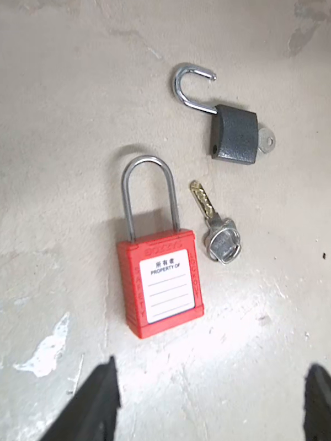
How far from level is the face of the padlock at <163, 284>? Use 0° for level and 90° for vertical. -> 0 deg
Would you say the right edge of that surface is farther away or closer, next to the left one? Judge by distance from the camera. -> farther away
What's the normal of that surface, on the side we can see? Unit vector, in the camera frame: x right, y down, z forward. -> [0.38, 0.06, -0.92]
